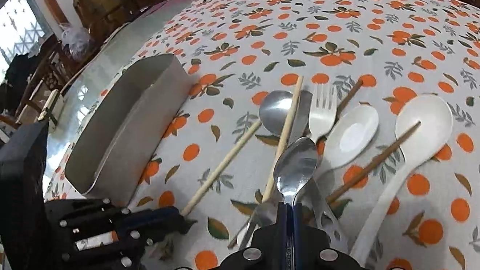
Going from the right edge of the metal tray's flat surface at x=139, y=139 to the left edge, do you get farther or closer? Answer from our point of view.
Closer.

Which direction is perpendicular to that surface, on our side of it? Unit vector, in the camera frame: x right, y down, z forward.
x=0.85, y=0.14, z=-0.51

